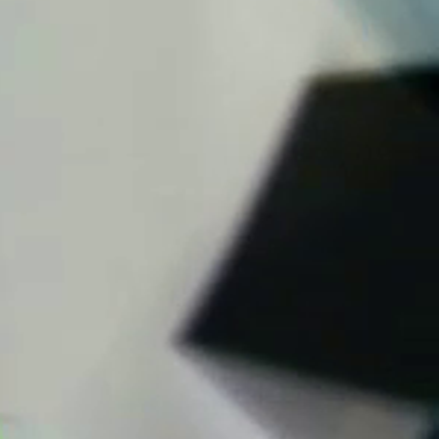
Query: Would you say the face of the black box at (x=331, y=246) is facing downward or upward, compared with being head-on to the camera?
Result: Up.
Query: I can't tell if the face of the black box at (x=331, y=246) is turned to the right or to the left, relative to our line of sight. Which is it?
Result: Left.
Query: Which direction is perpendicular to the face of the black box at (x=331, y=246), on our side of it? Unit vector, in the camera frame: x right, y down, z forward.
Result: [-0.58, -0.52, -0.63]
